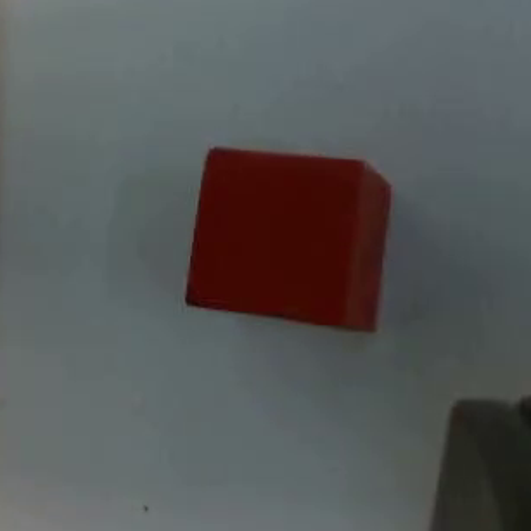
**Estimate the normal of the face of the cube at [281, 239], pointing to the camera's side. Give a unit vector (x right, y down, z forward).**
(-0.27, -0.18, -0.94)

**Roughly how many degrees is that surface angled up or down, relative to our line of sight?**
up by 12 degrees

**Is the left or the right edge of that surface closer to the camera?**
right

